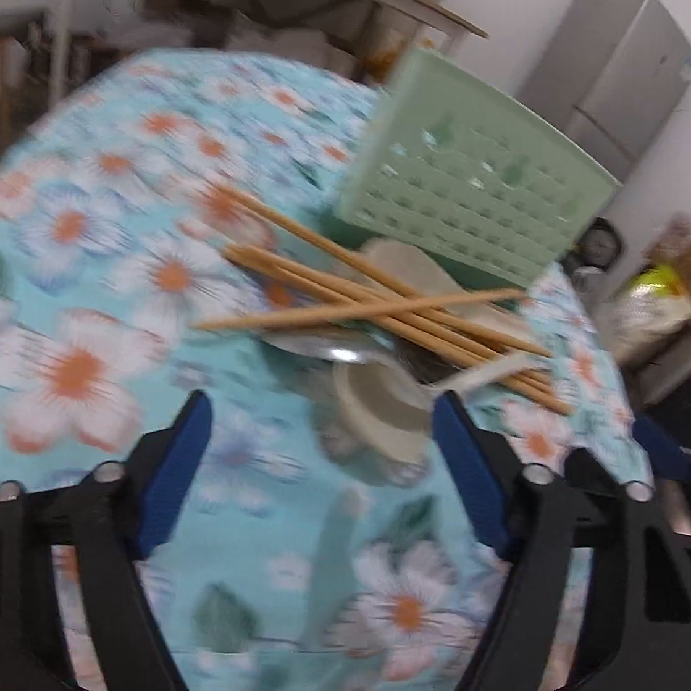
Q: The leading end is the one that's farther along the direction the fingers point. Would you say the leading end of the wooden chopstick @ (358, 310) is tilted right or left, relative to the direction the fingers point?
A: right
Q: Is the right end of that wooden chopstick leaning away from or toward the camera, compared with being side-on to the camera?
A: away
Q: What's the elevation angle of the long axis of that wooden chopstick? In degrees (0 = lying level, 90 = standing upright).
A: 3°
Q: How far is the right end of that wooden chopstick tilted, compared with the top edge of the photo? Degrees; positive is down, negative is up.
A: -7
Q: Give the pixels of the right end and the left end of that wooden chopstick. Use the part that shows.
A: (523, 290) and (193, 328)
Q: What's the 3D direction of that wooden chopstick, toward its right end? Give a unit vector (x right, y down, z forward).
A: [0.85, -0.14, 0.51]
